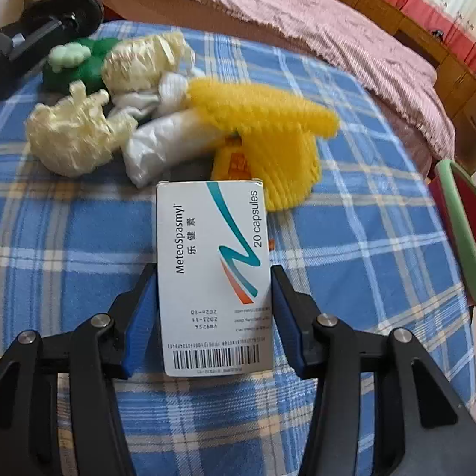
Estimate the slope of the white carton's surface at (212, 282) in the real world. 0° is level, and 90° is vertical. 19 degrees
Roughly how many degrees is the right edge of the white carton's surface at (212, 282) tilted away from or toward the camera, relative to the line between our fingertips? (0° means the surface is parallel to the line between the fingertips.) away by 4 degrees
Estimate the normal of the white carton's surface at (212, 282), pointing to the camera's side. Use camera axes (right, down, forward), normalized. (0.15, -0.14, -0.98)
